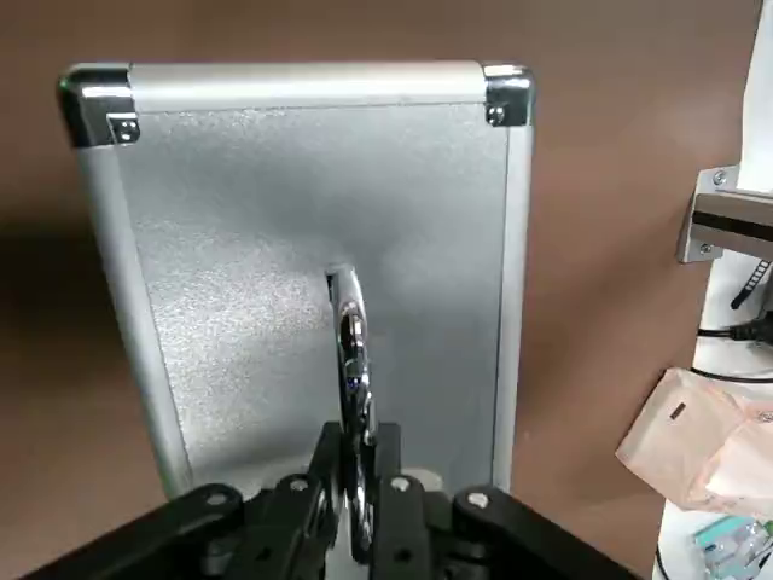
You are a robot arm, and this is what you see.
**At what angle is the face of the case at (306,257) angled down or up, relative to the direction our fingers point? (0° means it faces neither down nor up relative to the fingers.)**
down by 11°

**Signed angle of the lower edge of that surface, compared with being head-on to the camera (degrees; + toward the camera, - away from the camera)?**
-13

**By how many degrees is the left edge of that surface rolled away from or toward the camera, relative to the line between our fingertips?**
toward by 14°

